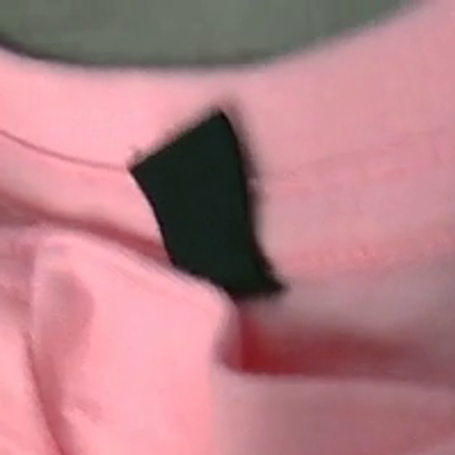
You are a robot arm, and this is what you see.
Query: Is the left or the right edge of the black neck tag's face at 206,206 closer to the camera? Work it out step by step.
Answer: Normal (right, down, forward): x=-0.66, y=0.10, z=-0.75
Result: right
